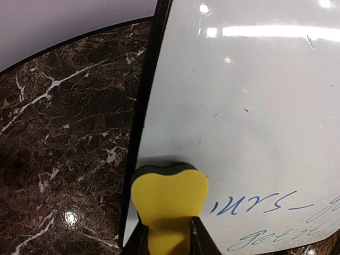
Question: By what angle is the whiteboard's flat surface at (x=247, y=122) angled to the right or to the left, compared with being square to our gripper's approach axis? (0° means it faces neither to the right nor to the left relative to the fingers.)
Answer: Left by 1°

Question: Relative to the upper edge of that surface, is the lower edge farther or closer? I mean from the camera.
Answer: Farther

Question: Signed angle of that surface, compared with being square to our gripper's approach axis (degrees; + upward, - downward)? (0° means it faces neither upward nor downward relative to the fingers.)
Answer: -8

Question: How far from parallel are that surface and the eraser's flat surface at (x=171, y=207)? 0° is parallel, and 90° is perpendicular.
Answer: 34°

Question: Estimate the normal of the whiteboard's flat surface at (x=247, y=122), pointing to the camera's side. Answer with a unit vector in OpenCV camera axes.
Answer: [0.00, 0.52, -0.85]

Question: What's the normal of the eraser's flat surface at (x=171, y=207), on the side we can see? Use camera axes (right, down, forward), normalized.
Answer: [0.19, -0.02, -0.98]

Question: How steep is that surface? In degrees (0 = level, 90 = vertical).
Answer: 19°

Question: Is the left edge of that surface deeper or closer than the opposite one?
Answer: Closer

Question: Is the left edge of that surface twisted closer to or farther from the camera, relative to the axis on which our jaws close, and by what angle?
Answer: Closer by 10°

